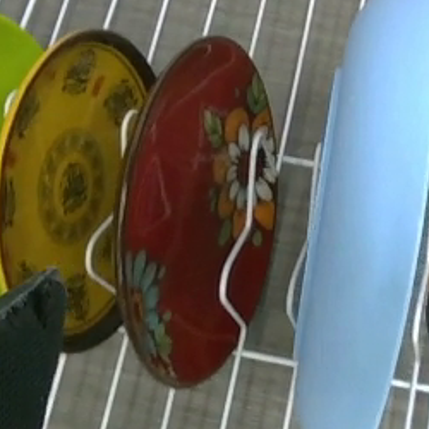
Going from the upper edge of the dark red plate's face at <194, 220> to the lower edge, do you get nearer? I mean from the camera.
no
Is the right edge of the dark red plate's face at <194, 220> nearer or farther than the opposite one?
farther
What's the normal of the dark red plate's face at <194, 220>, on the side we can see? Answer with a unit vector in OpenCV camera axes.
(0.87, 0.12, -0.47)
